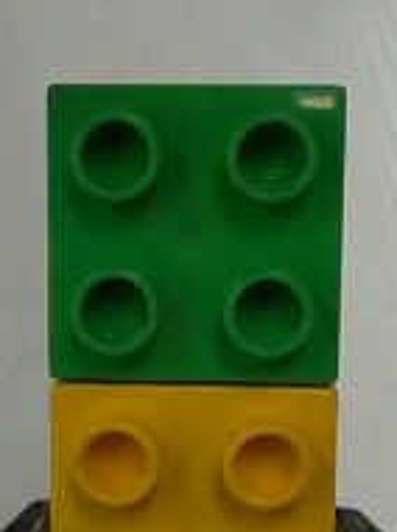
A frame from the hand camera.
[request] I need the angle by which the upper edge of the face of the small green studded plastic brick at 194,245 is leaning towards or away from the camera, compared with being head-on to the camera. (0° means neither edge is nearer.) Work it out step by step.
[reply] Normal (right, down, forward): (0.00, 0.05, -1.00)
Result: Towards by 2°
